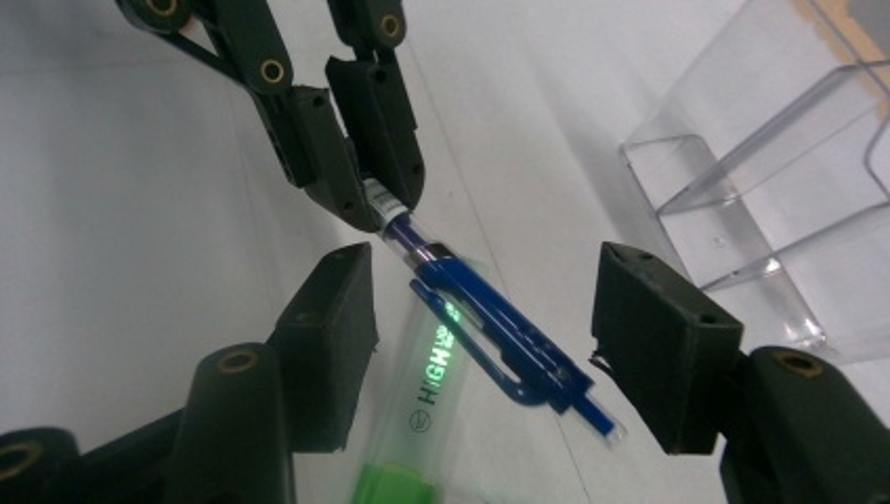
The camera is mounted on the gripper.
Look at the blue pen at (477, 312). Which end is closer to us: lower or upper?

the lower end

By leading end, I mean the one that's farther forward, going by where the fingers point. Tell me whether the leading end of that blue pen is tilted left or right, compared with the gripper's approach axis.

left

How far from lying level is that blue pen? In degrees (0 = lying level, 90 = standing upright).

13 degrees

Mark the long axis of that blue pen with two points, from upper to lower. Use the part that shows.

(357, 190) and (611, 446)

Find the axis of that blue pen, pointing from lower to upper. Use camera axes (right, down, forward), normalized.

(-0.66, -0.64, 0.39)

